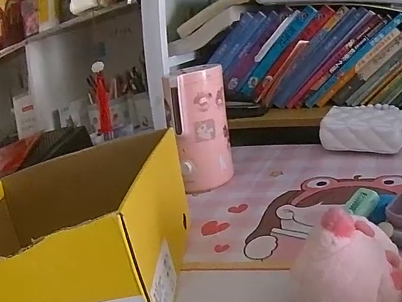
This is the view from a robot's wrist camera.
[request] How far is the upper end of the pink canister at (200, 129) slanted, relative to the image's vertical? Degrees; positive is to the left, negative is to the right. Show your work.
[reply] Ends: upper (192, 68); lower (212, 190)
Result: 10
